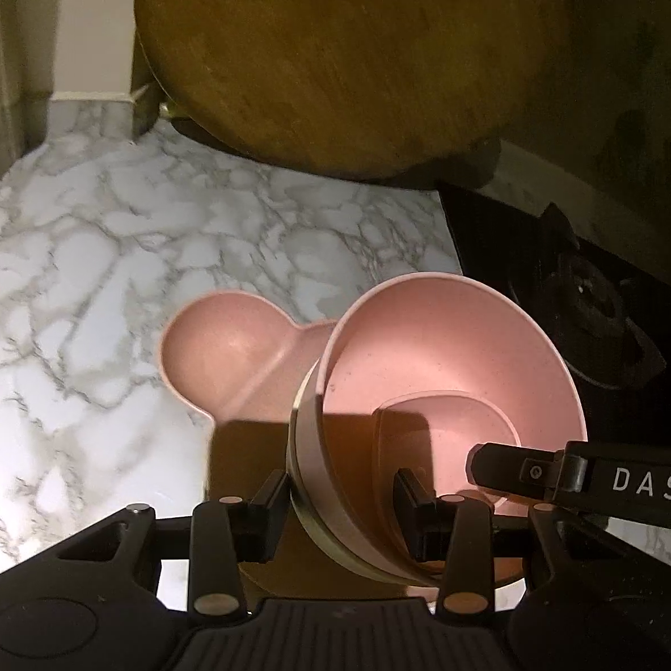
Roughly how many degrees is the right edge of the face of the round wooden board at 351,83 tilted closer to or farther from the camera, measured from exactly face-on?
2 deg farther.
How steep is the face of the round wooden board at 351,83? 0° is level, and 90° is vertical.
88 deg.
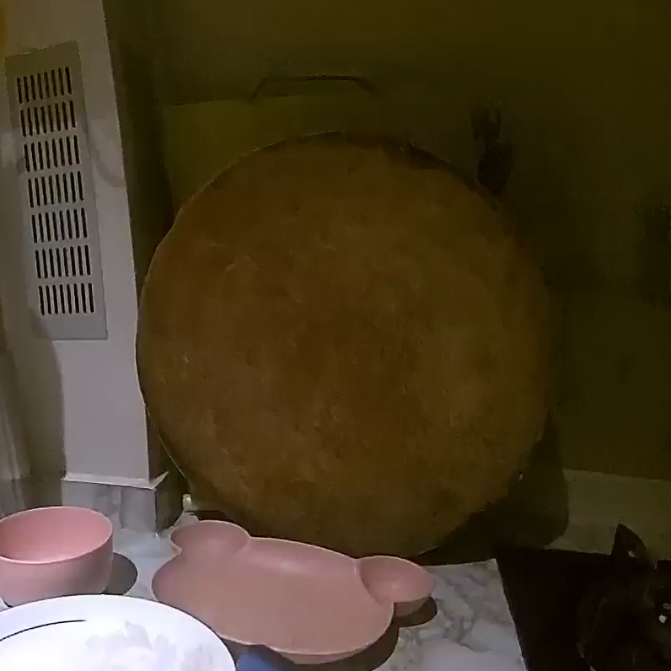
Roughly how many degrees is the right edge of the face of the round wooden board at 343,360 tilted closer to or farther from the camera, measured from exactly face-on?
2 deg closer.
